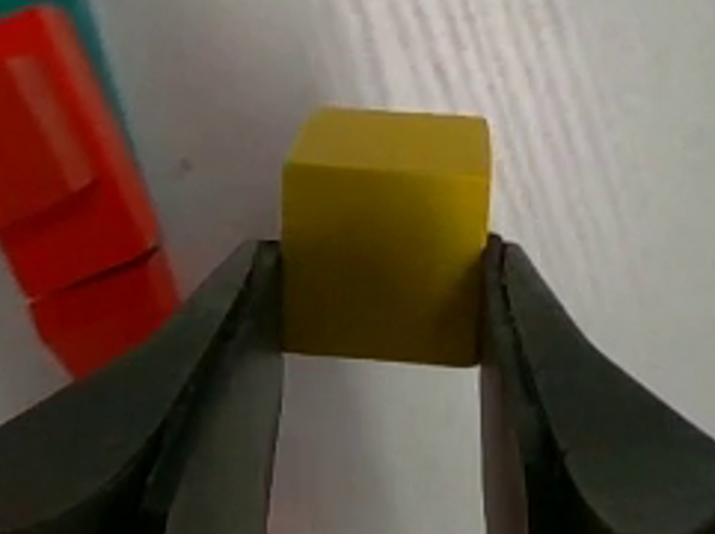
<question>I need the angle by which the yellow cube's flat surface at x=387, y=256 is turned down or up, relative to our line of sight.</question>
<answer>21° down</answer>
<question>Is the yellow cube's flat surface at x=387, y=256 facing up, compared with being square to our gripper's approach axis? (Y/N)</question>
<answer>Y</answer>
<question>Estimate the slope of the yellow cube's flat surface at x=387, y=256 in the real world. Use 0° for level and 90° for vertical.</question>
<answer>13°</answer>
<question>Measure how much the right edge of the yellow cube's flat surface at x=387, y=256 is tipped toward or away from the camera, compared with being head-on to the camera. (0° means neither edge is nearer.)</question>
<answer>5° toward</answer>
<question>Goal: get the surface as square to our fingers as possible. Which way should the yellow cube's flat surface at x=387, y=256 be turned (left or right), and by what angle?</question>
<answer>turn it 2° right</answer>
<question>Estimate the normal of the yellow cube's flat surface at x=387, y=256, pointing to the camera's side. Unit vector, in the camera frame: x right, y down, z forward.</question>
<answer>(-0.10, 0.36, -0.93)</answer>
